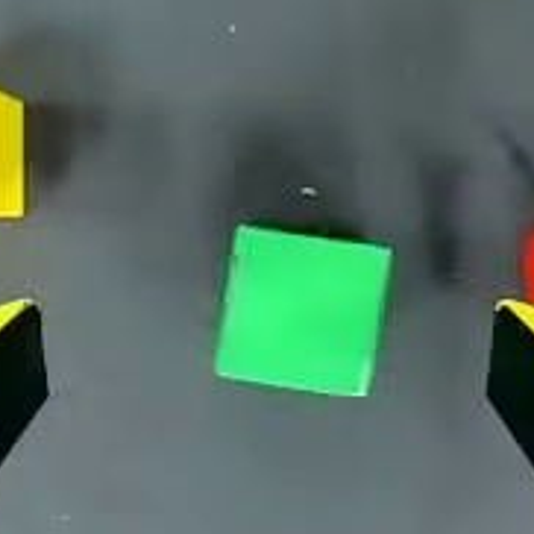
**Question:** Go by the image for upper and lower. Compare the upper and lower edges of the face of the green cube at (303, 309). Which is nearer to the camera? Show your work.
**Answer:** Normal (right, down, forward): x=-0.05, y=0.07, z=-1.00
Result: upper

